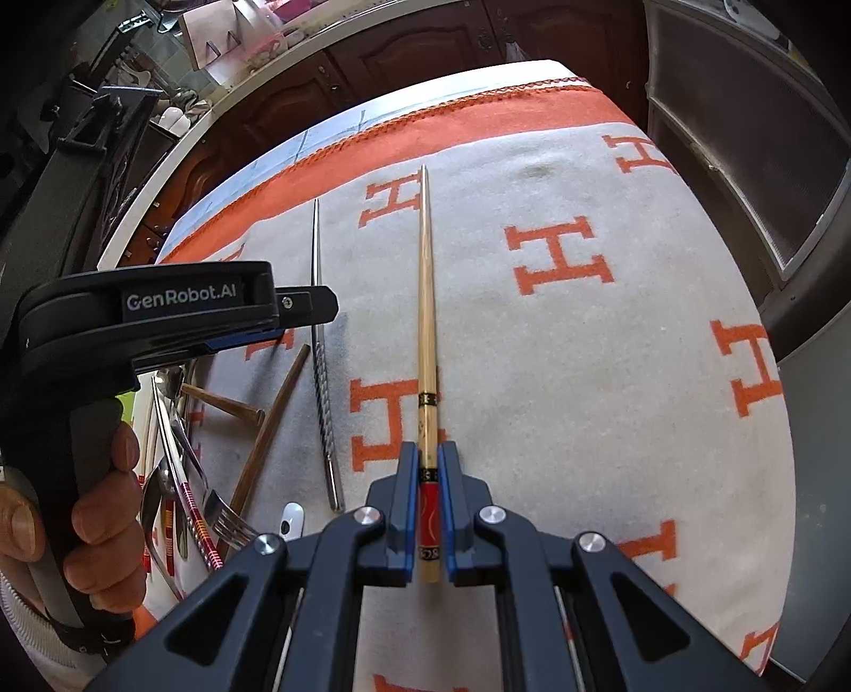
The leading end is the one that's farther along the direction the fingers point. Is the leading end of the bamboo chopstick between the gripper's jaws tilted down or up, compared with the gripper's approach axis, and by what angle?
51 degrees up.
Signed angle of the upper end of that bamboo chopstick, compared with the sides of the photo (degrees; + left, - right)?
1
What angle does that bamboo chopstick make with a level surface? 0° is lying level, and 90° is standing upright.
3 degrees.
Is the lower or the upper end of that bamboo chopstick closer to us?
Lower.
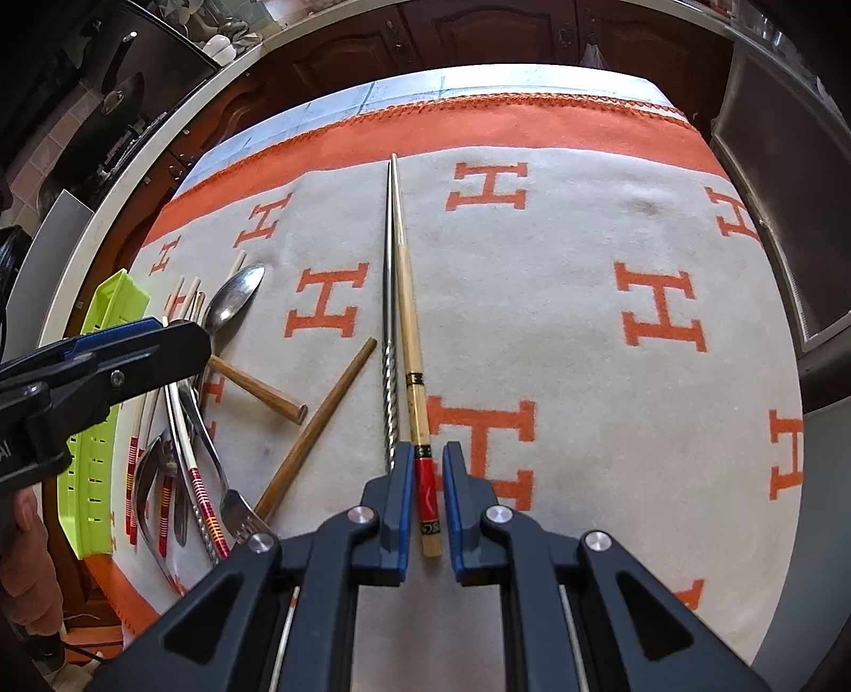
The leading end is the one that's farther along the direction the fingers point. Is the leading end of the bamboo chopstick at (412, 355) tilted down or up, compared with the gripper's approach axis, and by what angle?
55 degrees up.
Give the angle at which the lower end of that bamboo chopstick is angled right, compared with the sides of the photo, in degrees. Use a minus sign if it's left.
6
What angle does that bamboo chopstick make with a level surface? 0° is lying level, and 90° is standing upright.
0 degrees.
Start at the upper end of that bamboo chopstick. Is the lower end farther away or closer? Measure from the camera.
Closer.
